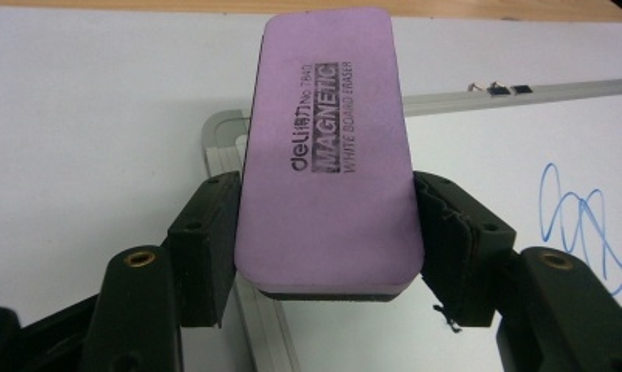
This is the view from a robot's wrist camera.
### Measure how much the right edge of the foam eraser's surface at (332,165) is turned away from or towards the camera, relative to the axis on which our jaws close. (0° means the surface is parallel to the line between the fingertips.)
Towards the camera by 4°.

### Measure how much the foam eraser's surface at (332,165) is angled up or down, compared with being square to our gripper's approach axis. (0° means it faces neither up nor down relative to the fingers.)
Up by 44°.

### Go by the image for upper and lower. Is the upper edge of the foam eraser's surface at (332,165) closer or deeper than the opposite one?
Deeper.

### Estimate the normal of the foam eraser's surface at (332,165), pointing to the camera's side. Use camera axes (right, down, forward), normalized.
[-0.02, -0.44, -0.90]

